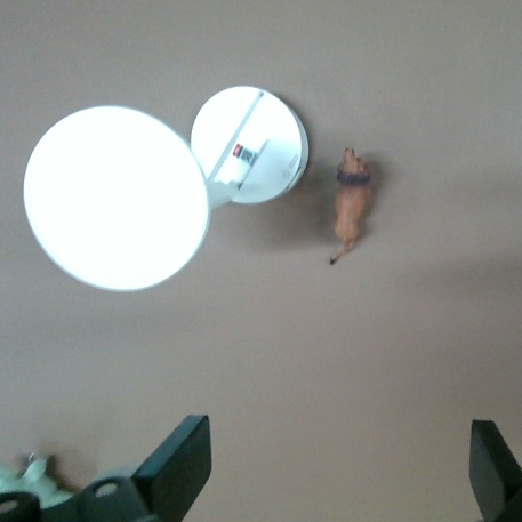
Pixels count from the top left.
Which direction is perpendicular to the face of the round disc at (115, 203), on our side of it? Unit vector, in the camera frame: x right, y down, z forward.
x=-0.19, y=0.10, z=-0.98
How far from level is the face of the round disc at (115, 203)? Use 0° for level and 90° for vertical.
8 degrees.
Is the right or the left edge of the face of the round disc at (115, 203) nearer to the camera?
Right.
